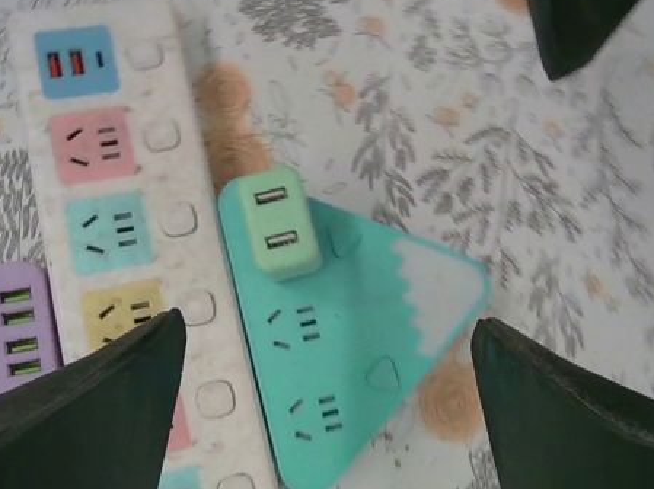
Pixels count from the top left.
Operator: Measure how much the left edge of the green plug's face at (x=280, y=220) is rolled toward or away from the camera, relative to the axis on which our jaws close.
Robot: Toward the camera by 3°
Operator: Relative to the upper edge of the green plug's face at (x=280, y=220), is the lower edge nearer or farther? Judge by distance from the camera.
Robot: Nearer
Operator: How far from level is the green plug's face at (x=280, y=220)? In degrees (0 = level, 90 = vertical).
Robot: 9°
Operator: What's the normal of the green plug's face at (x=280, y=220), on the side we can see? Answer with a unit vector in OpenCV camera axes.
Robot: x=0.03, y=-0.14, z=-0.99
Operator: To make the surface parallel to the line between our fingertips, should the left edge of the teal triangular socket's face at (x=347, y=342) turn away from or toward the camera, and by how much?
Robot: Turn it away from the camera by 2°
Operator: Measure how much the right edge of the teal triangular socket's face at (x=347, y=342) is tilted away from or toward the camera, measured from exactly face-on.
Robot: Away from the camera by 3°
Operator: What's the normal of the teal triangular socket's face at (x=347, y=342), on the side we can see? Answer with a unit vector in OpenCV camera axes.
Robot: x=0.01, y=-0.14, z=-0.99
